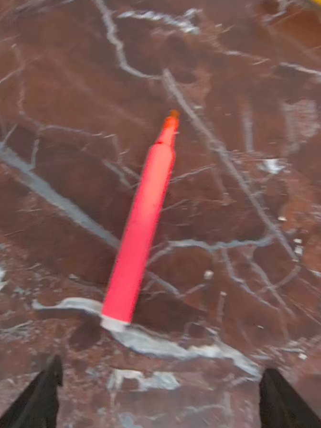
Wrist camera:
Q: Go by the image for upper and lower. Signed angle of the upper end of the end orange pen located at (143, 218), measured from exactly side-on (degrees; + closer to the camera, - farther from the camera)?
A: -14
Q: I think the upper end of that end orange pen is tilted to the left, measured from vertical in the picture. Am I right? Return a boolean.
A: false
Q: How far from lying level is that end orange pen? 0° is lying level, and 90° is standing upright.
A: 0 degrees
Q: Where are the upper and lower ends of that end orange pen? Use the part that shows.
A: (174, 110) and (112, 330)
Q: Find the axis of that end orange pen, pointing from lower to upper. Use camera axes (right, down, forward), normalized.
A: (0.27, -0.93, 0.25)
